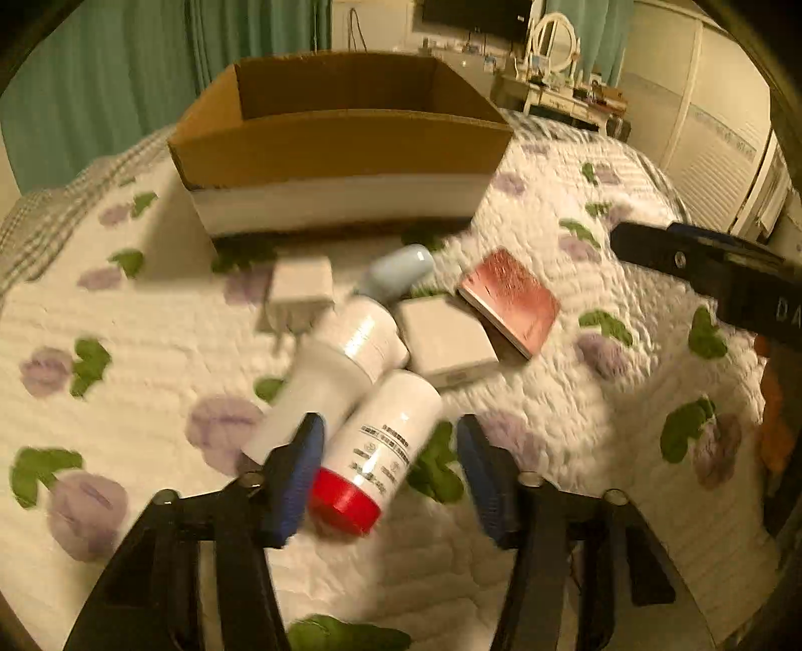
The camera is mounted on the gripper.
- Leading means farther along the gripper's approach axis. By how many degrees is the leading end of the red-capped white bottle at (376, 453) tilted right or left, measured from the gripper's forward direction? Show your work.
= Ends: upper (420, 376); lower (330, 529)
Axis, lower to upper (right, down, forward): x=0.41, y=-0.57, z=0.71
Fingers: x=-0.05, y=-0.21, z=0.98
Result: right by 29 deg
